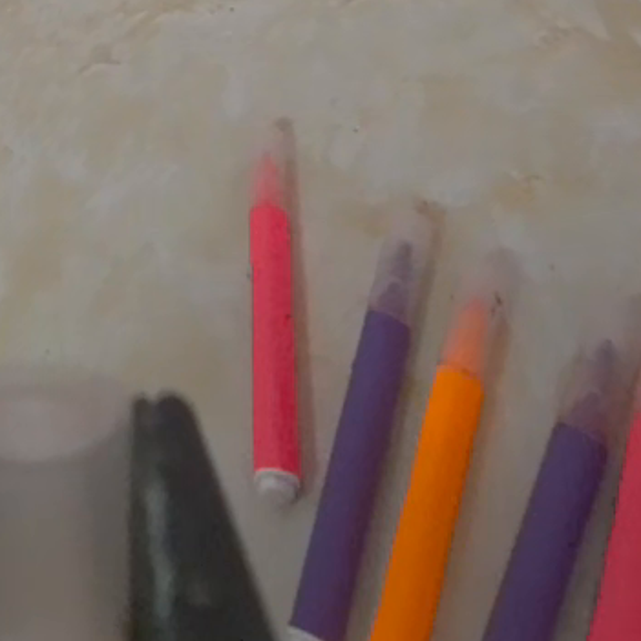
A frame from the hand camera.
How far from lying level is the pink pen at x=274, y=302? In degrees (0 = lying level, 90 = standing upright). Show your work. Ends: upper x=271, y=121; lower x=277, y=502
Axis, lower to upper (right, down, forward): x=-0.01, y=-0.85, z=0.52
Up: x=-0.49, y=-0.41, z=-0.77
Result: 2°.
